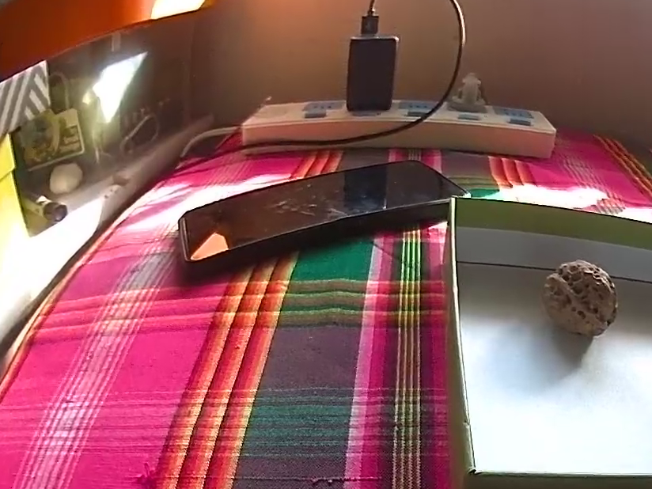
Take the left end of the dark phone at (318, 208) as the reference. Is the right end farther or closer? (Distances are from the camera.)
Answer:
Farther
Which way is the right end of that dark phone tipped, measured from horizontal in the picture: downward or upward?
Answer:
Up
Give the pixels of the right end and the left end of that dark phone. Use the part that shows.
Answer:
(463, 183) and (178, 248)
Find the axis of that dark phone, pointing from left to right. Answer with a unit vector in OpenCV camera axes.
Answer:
x=0.94, y=-0.21, z=0.26
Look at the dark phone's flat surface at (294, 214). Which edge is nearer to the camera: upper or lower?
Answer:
Lower
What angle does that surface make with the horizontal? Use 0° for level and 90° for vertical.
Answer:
0 deg
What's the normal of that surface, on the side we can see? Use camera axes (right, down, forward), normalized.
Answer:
x=-0.07, y=-0.87, z=-0.48
